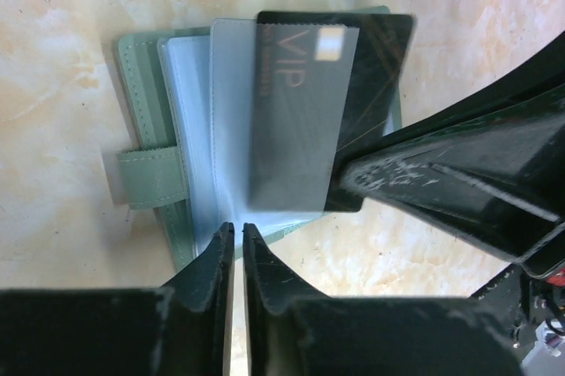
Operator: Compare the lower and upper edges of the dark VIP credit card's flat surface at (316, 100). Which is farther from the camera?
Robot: The lower edge
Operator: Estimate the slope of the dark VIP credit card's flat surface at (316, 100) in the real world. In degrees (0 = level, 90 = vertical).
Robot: 40°
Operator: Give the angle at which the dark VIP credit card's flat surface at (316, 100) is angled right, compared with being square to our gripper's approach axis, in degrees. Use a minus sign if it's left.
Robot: -1
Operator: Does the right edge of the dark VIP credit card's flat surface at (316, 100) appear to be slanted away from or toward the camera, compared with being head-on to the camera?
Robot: Away from the camera
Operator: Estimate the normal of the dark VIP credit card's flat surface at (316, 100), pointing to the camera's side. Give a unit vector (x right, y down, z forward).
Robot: [0.09, 0.55, -0.83]
